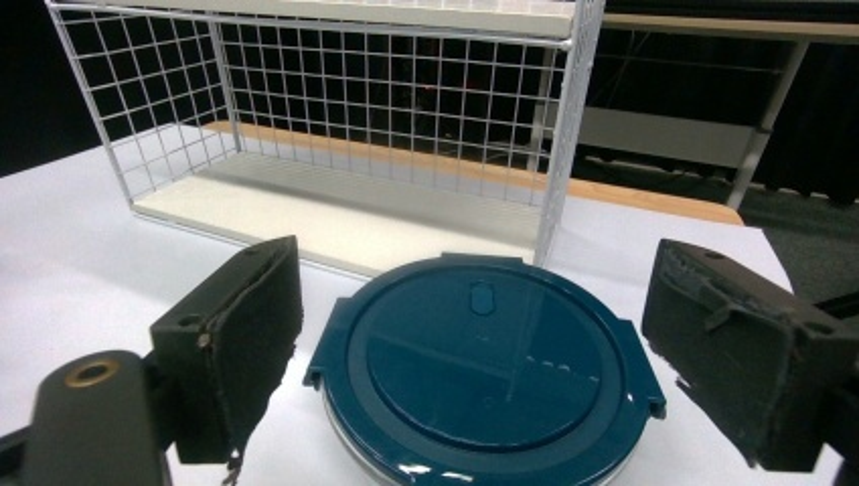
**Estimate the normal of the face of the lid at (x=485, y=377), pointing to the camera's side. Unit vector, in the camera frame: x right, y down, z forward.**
[0.01, -0.84, -0.54]

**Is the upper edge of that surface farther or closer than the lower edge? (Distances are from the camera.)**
farther

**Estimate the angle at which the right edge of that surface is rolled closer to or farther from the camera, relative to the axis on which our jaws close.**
0°

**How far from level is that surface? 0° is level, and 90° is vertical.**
1°

